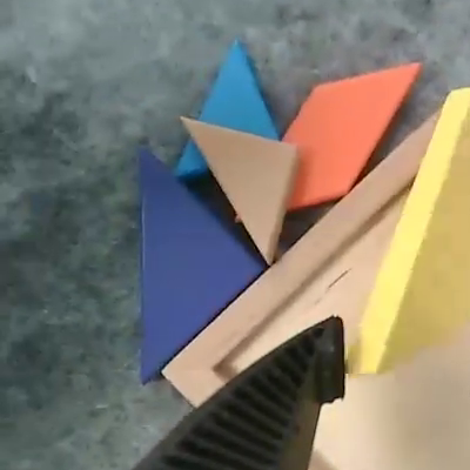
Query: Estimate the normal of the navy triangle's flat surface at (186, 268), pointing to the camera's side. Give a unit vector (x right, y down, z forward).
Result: (-0.10, -0.05, -0.99)
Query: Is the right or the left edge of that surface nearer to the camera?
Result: the right edge
